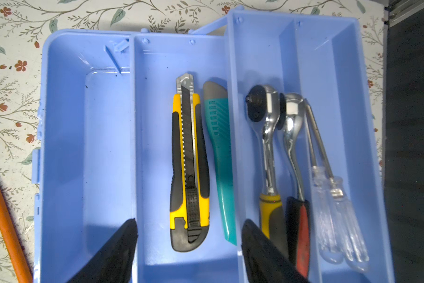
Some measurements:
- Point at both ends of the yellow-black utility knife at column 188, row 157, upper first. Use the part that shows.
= column 186, row 73 and column 190, row 251
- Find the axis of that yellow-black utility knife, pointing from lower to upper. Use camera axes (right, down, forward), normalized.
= x=-0.05, y=-0.99, z=0.12
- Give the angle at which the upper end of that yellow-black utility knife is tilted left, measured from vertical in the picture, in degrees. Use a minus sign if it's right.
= 1
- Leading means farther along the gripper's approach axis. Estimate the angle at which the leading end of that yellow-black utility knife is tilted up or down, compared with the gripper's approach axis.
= 55 deg up.
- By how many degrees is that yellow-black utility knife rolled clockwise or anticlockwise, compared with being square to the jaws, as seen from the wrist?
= 2 deg anticlockwise.
